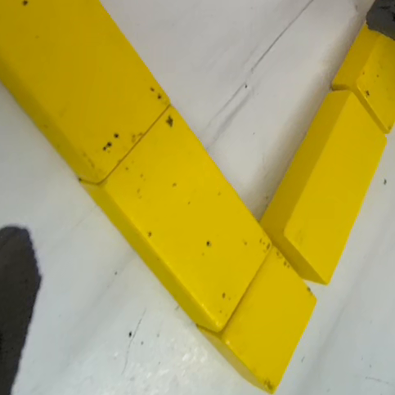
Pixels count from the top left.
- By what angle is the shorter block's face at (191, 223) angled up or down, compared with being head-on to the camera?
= 11° down.
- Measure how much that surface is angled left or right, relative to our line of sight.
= 33° right.
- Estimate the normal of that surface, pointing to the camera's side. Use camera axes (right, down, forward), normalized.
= x=0.54, y=0.13, z=-0.83
